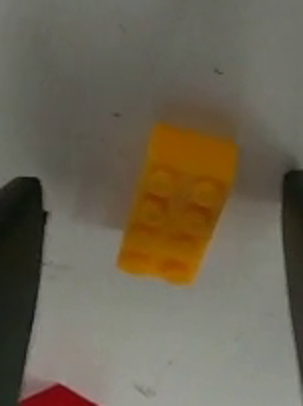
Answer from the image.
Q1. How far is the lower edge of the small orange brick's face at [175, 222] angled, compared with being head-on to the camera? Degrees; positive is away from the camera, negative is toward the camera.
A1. 46

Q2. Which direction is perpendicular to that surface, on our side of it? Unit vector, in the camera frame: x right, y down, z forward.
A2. (-0.15, 0.69, -0.70)

